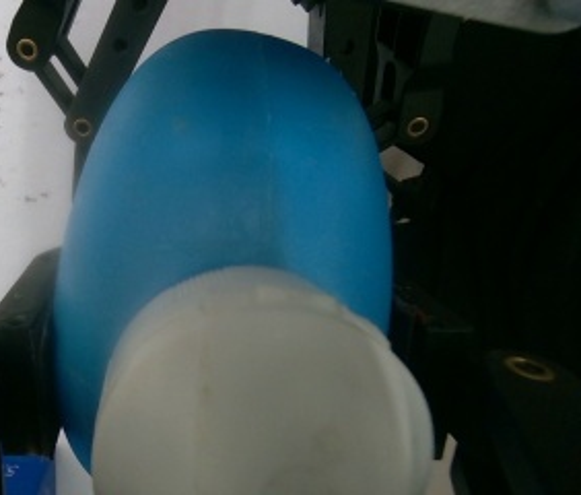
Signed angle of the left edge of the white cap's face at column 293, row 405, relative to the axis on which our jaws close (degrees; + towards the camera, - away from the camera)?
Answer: -1
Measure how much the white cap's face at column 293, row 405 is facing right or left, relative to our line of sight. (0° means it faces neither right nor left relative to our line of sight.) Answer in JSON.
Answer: {"direction": "right", "degrees": 15}
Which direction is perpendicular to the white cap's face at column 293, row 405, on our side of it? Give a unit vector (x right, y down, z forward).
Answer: (0.25, -0.13, -0.96)
